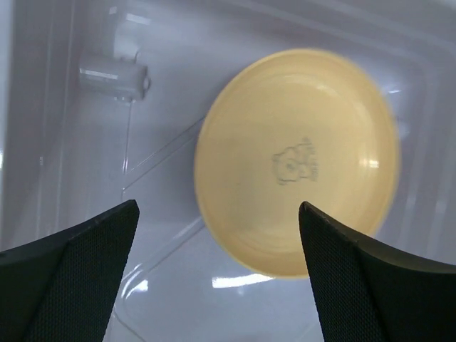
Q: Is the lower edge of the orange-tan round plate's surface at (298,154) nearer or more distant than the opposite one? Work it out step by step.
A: Normal (right, down, forward): [0.28, 0.20, -0.94]
Result: more distant
